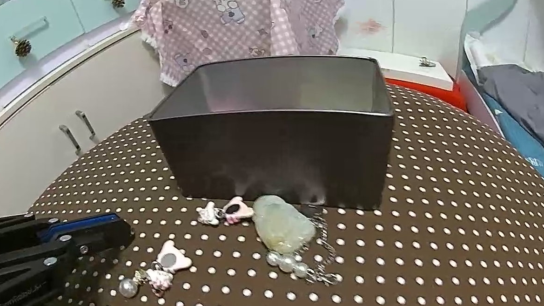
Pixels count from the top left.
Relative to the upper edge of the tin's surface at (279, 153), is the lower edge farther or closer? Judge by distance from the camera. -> farther
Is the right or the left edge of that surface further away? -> left
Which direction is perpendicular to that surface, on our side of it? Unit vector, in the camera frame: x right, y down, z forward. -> (-0.18, 0.60, -0.78)
